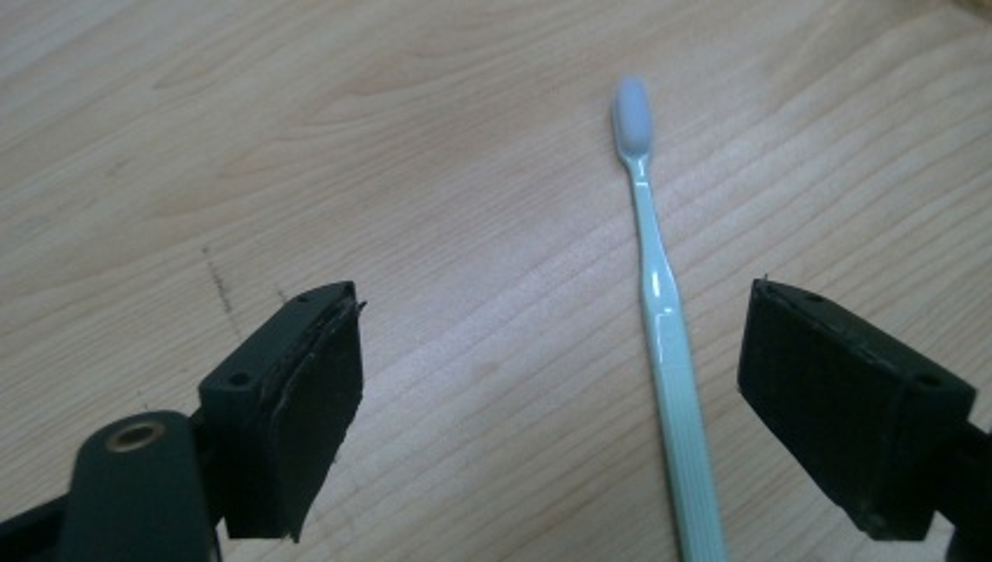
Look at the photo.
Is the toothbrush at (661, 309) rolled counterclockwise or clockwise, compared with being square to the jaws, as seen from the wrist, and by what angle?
counterclockwise by 6°
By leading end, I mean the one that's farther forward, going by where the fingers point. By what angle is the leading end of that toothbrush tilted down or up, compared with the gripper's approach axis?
up by 60°
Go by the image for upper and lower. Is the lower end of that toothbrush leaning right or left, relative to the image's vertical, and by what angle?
right by 10°
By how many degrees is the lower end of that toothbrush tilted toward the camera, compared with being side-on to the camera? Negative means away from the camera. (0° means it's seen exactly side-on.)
9
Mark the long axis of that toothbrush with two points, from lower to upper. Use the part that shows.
(703, 560) and (622, 79)
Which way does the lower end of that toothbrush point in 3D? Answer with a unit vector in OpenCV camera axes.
(0.10, 0.97, -0.22)
